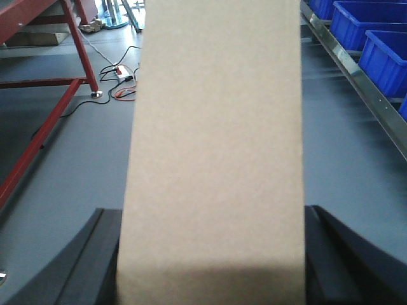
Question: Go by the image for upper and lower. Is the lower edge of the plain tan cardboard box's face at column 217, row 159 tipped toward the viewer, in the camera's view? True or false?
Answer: True

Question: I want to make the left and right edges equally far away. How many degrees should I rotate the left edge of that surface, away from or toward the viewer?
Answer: 0 degrees

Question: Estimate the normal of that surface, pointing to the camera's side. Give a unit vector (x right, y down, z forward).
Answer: (-0.04, -0.19, -0.98)

